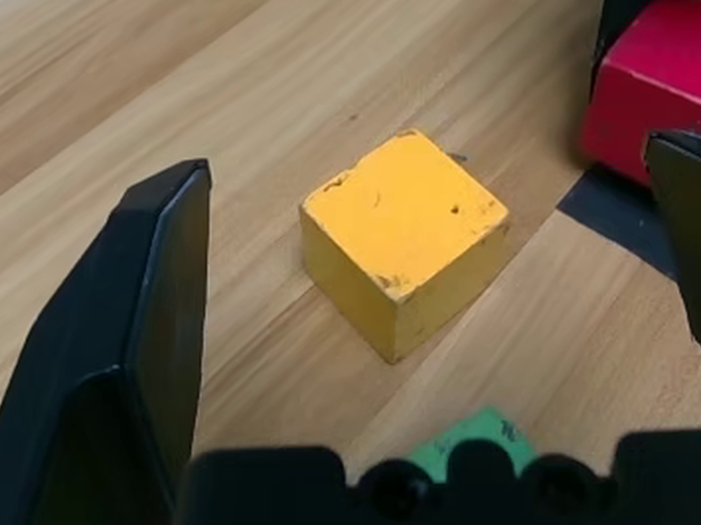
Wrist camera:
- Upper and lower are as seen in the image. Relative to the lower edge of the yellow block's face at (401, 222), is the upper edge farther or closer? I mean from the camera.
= farther
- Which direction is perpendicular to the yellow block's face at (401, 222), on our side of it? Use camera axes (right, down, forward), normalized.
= [0.00, -0.50, -0.86]
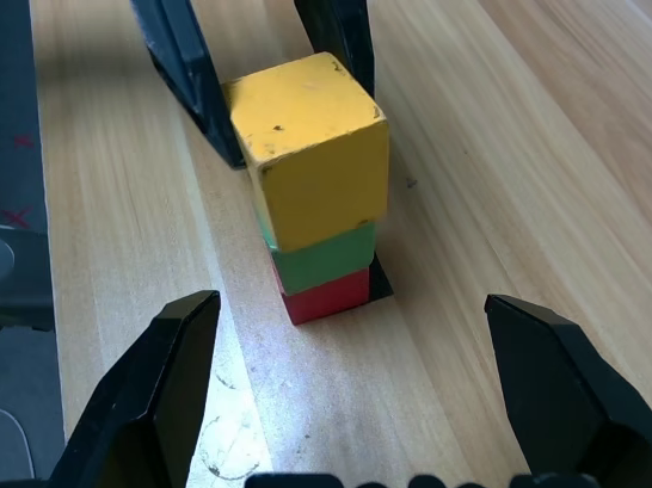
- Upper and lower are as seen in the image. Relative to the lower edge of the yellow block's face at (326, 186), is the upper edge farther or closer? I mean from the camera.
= closer
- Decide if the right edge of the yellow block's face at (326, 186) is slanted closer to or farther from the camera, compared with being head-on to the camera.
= farther
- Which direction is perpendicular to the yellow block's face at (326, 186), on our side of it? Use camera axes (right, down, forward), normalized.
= [0.39, 0.63, -0.67]
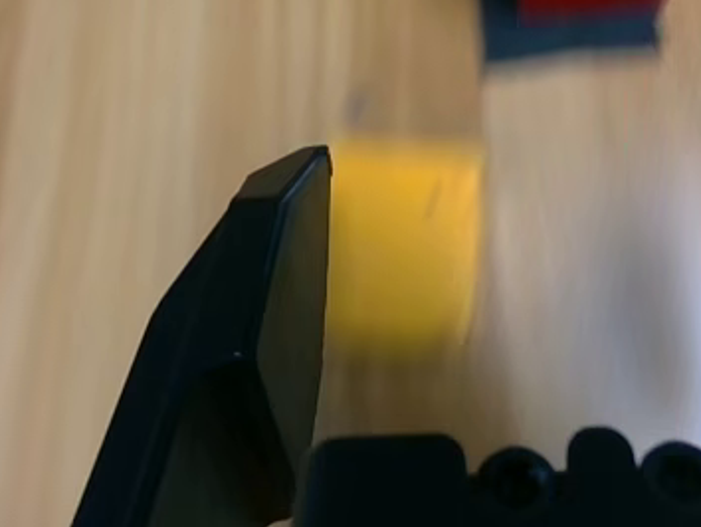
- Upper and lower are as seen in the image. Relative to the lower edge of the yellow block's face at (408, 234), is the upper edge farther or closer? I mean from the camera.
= farther
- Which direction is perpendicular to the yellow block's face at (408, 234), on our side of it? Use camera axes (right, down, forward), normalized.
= [-0.21, -0.16, -0.97]
